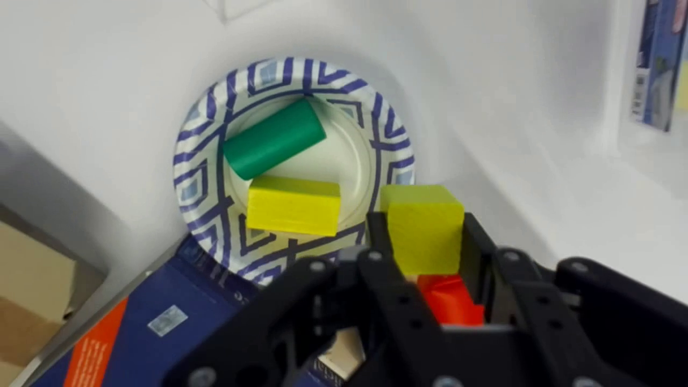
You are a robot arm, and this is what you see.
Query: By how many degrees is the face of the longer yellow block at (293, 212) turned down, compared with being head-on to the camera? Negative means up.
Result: 24
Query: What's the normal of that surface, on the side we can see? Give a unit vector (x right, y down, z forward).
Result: (0.04, 0.36, -0.93)
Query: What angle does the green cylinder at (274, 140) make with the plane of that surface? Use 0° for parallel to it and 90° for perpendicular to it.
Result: 3 degrees
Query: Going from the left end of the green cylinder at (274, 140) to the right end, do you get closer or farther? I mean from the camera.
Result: closer
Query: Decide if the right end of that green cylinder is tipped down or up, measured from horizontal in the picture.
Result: up
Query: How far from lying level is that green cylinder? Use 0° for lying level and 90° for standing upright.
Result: 3 degrees
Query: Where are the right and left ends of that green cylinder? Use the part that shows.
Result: (317, 115) and (230, 166)
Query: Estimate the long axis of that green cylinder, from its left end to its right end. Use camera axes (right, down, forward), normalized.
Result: (0.87, -0.46, -0.19)
